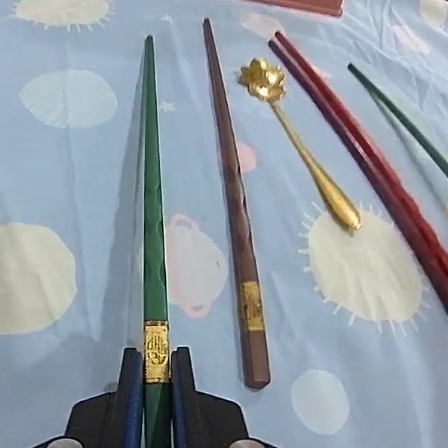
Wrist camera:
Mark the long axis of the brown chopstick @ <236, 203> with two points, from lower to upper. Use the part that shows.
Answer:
<258, 389> and <204, 19>
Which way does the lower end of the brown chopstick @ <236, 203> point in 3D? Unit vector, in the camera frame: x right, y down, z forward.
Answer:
x=0.09, y=0.80, z=-0.60
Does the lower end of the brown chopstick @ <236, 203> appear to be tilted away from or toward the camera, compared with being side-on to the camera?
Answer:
toward
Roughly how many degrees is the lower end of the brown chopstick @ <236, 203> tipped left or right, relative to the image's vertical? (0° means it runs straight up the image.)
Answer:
8° right
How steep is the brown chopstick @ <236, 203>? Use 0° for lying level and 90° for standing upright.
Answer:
0°
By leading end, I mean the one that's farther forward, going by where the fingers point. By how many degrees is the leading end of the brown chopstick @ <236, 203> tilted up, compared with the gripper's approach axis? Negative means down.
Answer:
39
